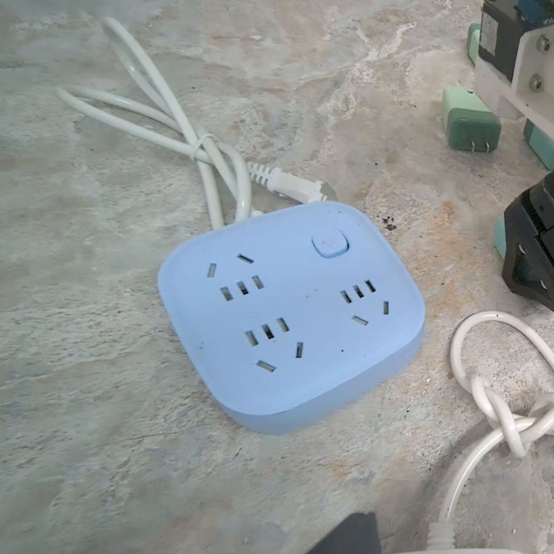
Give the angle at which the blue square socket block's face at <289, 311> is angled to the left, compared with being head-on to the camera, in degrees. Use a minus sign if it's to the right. 10
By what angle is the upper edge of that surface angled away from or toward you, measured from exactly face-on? away from me by 30 degrees
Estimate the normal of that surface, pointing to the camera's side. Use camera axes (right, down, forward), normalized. (-0.15, -0.56, -0.81)
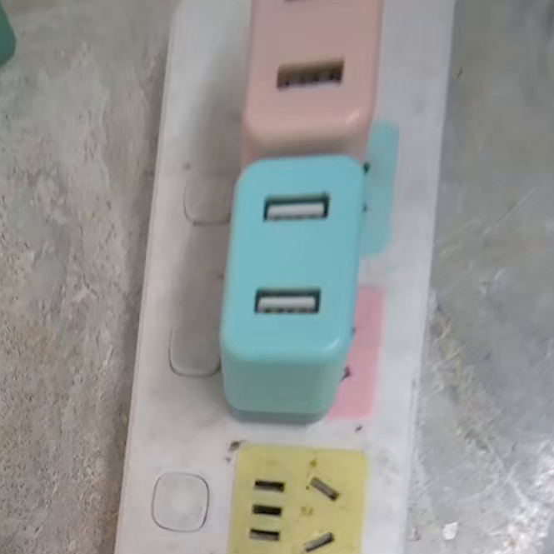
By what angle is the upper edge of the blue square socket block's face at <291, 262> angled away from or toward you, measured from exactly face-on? away from me by 27 degrees
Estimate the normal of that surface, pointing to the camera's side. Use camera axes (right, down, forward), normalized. (0.00, -0.44, -0.90)
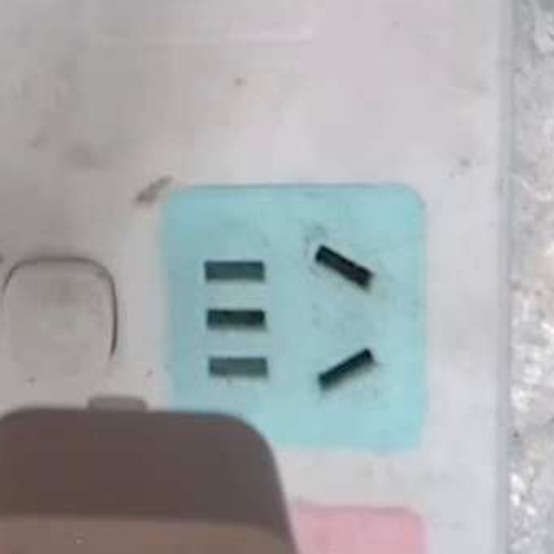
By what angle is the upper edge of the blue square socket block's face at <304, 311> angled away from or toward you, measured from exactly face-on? toward me by 23 degrees
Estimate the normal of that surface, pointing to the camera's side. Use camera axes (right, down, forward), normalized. (0.04, 0.36, -0.93)
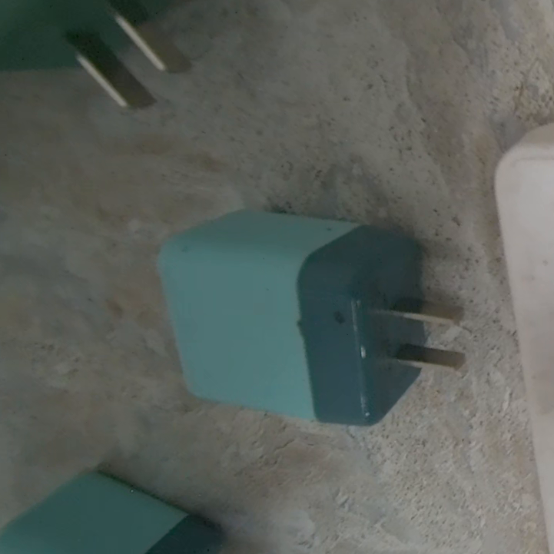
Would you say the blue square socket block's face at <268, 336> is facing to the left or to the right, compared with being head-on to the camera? to the left
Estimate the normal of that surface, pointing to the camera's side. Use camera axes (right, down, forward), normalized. (-0.63, 0.41, -0.66)
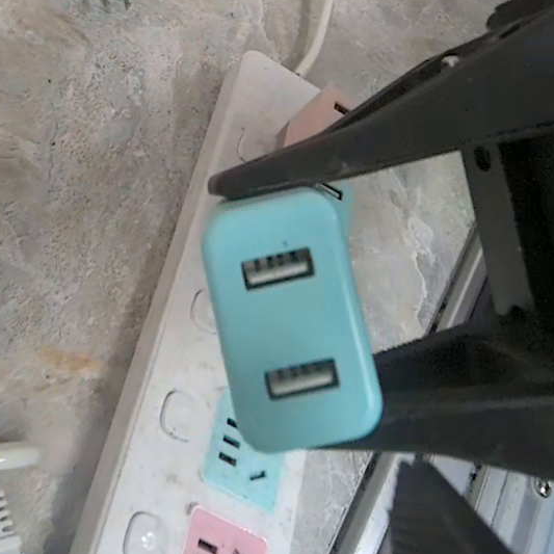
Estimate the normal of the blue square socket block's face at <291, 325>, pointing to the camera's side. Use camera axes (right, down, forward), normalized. (0.03, 0.15, -0.99)
